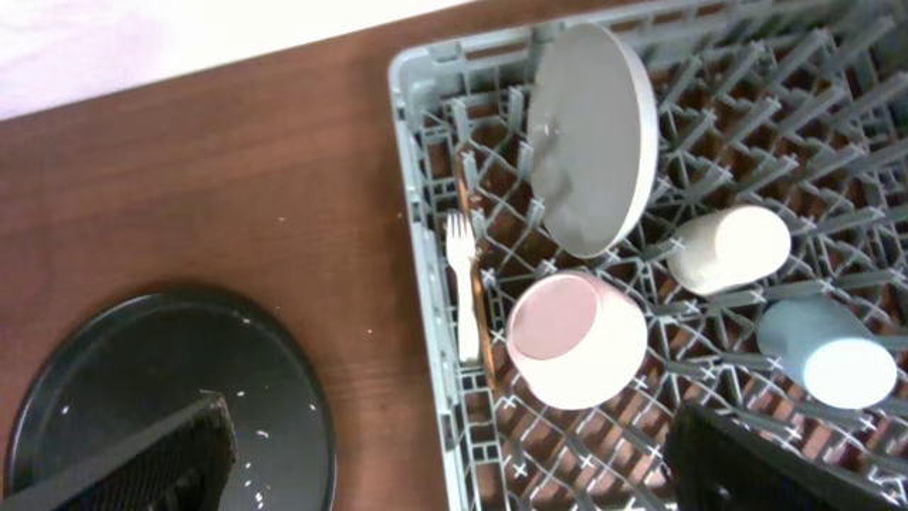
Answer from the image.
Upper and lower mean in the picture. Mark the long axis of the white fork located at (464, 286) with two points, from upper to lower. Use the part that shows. (458, 212) and (470, 362)
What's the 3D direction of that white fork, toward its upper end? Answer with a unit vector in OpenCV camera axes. [-0.08, -0.96, -0.26]
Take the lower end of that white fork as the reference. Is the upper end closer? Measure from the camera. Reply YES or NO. YES
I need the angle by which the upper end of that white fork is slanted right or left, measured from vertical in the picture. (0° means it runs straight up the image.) left by 5°
